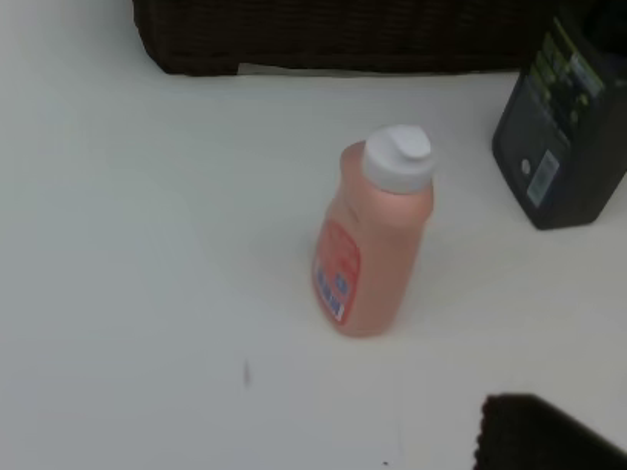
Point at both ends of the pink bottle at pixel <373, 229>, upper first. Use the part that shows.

<398, 123> and <349, 335>

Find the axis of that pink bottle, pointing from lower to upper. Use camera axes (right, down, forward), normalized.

x=0.12, y=-0.72, z=-0.69

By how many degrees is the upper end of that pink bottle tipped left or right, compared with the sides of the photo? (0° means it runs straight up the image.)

13 degrees right

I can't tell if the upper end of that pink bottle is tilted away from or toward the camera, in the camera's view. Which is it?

toward the camera

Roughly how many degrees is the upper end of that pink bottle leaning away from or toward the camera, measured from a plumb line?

6 degrees away from the camera

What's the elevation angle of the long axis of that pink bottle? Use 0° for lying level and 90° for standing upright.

82 degrees

